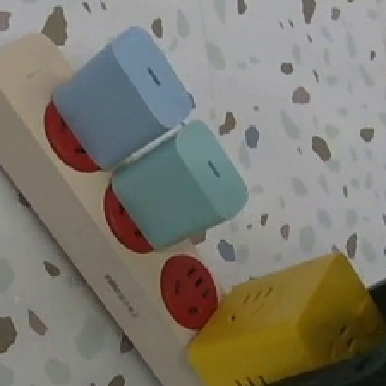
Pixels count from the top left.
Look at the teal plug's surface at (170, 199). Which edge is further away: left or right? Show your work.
Normal (right, down, forward): (-0.42, 0.42, -0.80)
Result: Left
